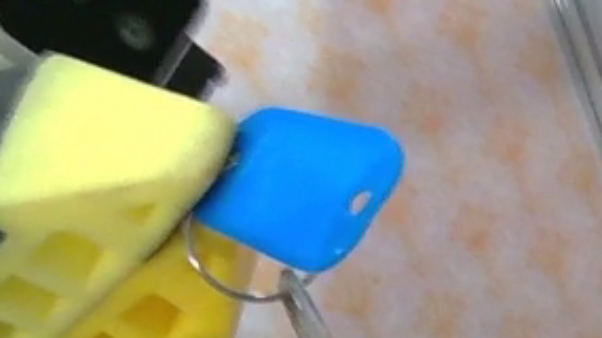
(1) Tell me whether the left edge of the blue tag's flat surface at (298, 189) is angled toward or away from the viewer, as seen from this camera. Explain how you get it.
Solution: Normal (right, down, forward): (-0.72, -0.47, -0.51)
Result: Away.
